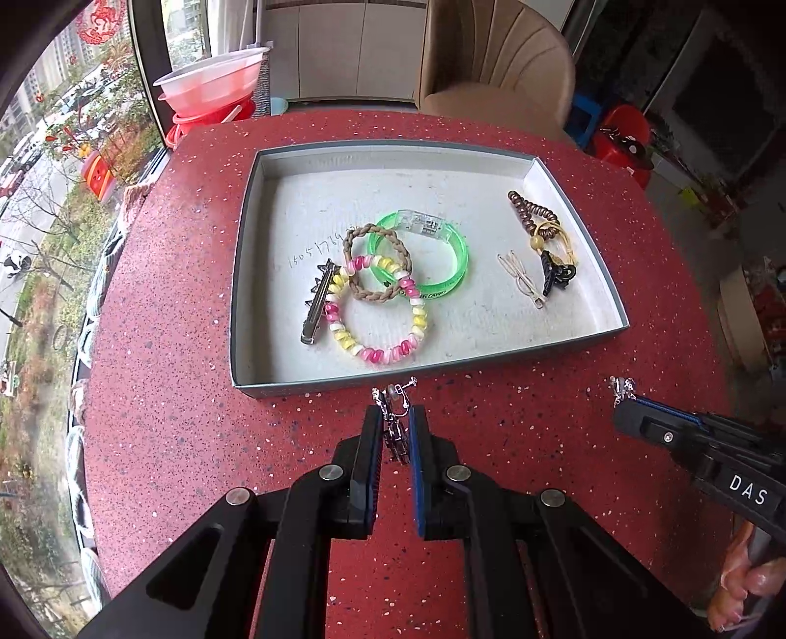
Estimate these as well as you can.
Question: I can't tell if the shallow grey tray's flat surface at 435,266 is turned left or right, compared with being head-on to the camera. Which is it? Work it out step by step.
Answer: Normal (right, down, forward): (0.13, -0.41, -0.90)
Result: right

